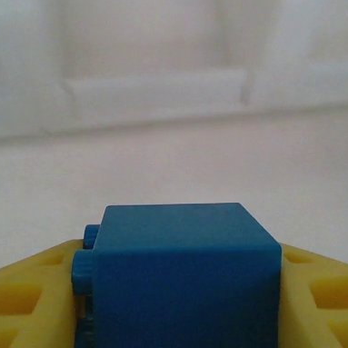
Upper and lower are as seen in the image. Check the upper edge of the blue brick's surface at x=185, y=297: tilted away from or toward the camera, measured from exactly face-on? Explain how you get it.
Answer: Normal (right, down, forward): [0.12, 0.27, -0.95]
Result: toward
